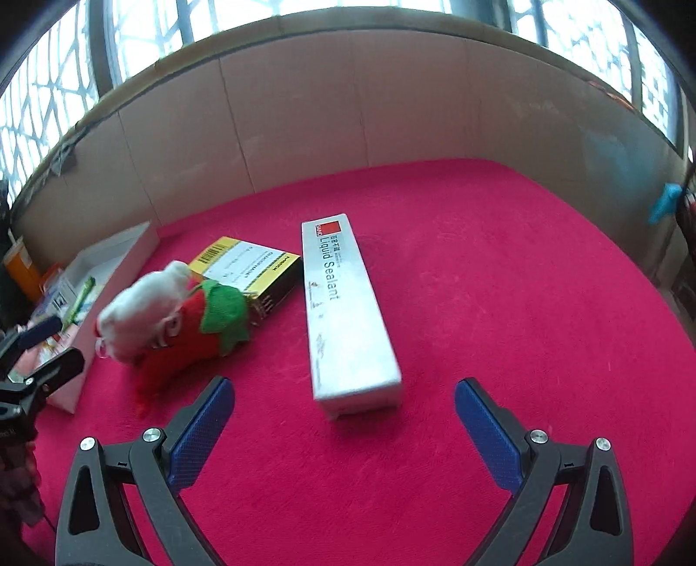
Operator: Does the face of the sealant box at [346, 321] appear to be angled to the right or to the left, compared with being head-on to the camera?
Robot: Left.
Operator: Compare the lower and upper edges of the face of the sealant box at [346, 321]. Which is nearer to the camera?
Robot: Lower.
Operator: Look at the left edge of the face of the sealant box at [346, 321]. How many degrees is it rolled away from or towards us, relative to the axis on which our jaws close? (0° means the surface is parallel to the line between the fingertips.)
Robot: 9° away.
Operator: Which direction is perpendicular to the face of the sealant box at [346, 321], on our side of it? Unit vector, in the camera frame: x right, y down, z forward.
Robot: (-0.15, -0.73, -0.67)
